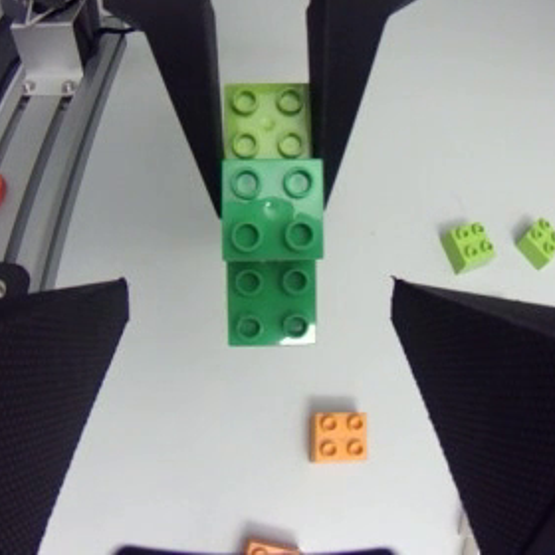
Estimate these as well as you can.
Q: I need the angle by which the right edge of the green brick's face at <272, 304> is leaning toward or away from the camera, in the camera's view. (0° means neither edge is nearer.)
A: away by 2 degrees
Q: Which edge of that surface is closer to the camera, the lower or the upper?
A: upper
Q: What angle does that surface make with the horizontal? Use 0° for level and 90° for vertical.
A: 37 degrees
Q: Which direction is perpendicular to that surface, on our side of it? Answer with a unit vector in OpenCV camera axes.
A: x=0.04, y=0.22, z=-0.97
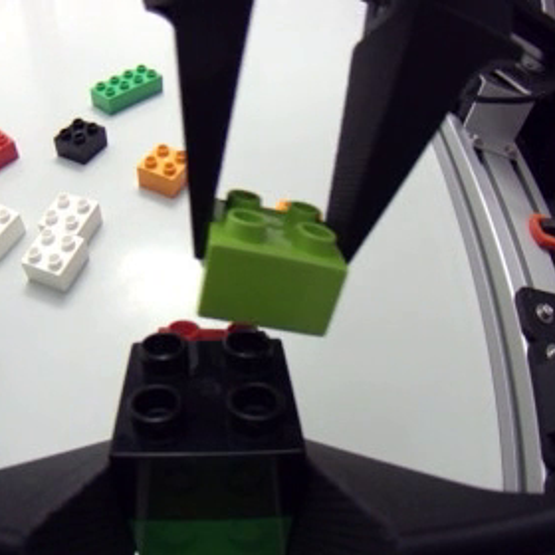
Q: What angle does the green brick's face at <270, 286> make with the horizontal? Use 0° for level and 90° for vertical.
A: 66 degrees
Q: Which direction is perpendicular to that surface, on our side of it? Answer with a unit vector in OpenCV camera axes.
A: x=0.08, y=0.50, z=-0.86
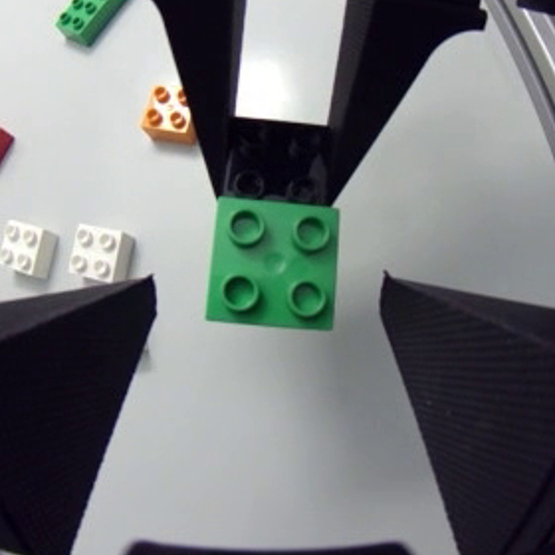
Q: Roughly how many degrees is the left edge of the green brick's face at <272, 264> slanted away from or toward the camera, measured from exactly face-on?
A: toward by 4 degrees
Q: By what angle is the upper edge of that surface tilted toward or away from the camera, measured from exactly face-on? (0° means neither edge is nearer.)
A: away by 3 degrees
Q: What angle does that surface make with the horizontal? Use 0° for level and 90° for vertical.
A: 11 degrees
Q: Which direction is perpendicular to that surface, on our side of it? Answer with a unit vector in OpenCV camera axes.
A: x=0.08, y=-0.03, z=-1.00
